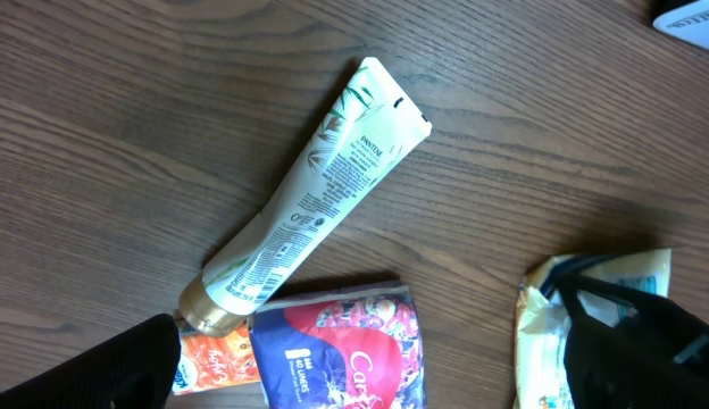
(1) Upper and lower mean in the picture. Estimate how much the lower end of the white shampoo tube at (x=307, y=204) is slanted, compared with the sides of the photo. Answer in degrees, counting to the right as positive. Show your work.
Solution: Ends: lower (x=201, y=331); upper (x=406, y=86)
Result: -40
